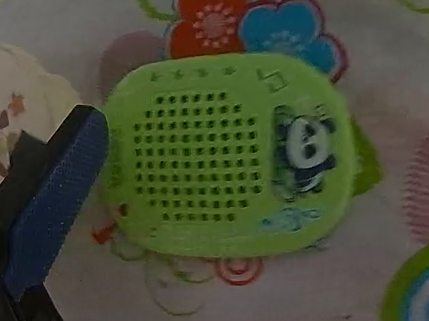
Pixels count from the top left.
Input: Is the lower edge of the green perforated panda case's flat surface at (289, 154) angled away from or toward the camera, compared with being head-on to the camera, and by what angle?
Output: Away by 2 degrees.
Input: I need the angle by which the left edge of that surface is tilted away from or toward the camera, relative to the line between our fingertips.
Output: Away by 8 degrees.
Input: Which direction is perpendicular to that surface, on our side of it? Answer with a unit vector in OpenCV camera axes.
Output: (-0.26, 0.04, -0.96)
